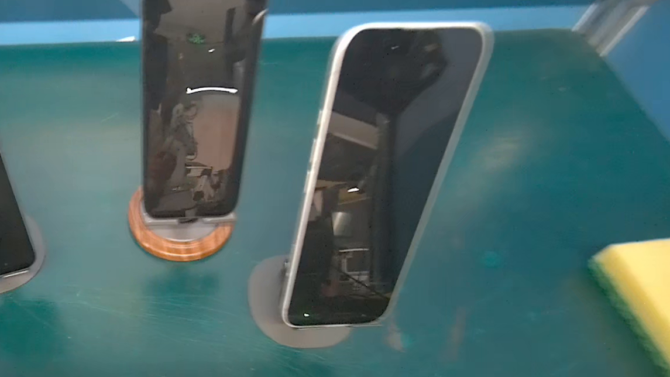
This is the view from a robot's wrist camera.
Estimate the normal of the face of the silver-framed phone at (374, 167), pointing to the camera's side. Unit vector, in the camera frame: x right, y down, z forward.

[0.43, 0.29, -0.85]

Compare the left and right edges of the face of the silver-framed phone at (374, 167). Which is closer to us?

The left edge

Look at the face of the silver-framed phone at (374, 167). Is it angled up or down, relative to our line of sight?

Down

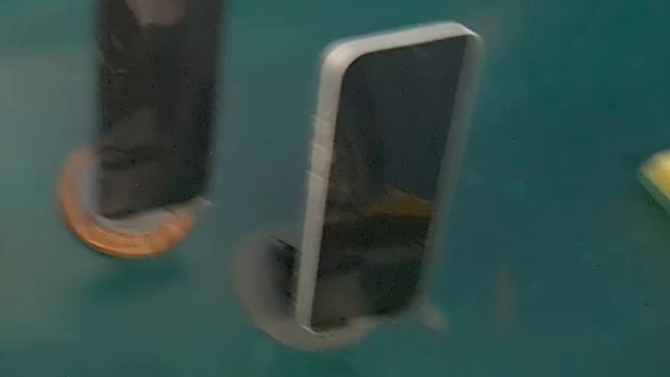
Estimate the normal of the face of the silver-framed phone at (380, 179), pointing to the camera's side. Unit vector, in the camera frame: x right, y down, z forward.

[0.57, 0.42, -0.71]

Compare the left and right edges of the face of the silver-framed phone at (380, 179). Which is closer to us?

The left edge

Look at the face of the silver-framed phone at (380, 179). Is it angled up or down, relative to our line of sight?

Down

